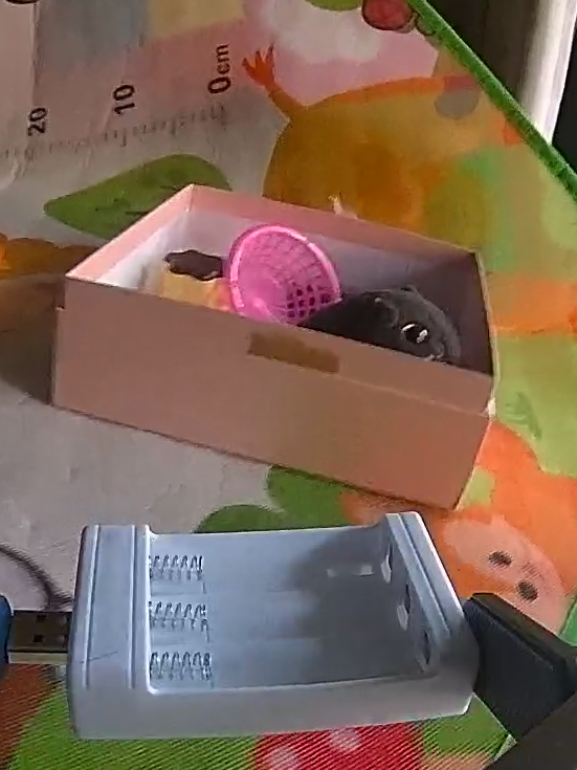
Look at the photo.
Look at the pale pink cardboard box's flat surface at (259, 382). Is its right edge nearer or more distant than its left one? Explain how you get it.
Normal (right, down, forward): [-0.17, 0.39, -0.91]
Result: Nearer.
